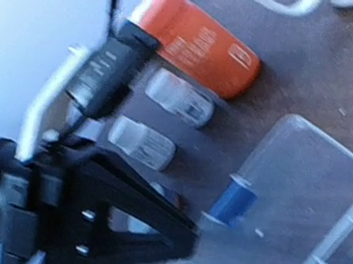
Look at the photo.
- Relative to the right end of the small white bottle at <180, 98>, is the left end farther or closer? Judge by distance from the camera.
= Closer.
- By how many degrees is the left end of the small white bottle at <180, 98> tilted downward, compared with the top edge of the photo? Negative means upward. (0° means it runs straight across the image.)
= -34
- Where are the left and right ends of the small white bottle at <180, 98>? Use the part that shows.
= <151, 79> and <209, 118>
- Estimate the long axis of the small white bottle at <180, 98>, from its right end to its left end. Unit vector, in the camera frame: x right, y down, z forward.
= (-0.79, -0.52, -0.32)
